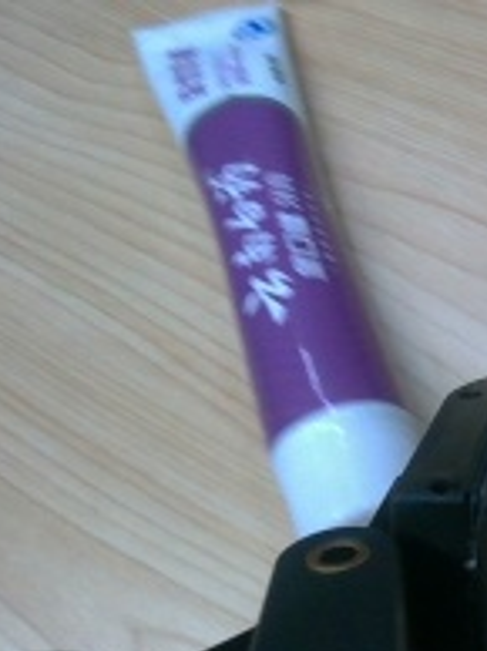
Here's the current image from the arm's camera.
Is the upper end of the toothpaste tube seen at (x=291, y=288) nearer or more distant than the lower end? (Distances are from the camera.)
More distant.
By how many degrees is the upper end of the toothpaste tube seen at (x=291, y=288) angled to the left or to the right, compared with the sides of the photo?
To the left by 19°.
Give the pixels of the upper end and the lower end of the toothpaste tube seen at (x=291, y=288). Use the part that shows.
(x=197, y=14) and (x=371, y=520)
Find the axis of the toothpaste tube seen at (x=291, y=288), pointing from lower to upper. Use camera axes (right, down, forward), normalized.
[-0.17, -0.70, 0.69]
